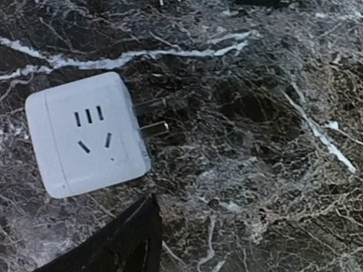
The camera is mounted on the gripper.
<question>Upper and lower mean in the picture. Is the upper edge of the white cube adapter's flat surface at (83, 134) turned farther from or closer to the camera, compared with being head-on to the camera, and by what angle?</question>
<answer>3 degrees farther from the camera</answer>
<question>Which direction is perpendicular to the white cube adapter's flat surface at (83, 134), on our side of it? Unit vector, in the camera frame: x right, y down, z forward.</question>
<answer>x=0.03, y=-0.05, z=-1.00</answer>
